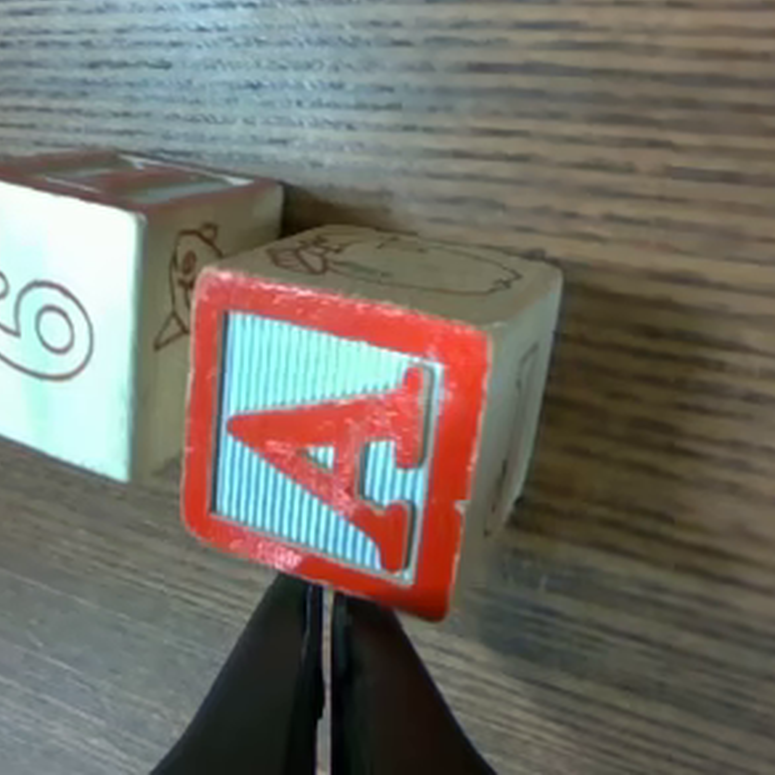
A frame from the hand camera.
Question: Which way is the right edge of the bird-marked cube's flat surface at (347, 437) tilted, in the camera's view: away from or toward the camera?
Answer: toward

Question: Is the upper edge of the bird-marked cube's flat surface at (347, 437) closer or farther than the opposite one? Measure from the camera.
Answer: closer

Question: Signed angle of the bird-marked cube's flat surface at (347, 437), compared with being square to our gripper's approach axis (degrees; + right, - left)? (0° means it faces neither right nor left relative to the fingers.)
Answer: -21

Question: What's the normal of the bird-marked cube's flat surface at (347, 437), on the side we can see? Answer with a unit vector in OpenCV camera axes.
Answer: [-0.30, 0.28, -0.91]

